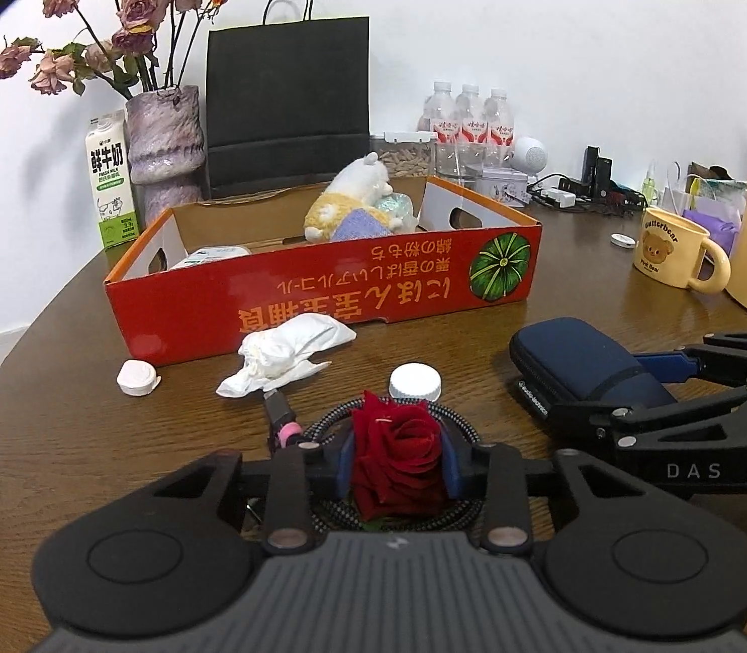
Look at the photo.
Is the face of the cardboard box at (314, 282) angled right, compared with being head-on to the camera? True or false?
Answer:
True
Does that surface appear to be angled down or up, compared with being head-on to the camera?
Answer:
Down
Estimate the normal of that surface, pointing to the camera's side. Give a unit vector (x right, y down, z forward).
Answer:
x=0.29, y=0.54, z=-0.79
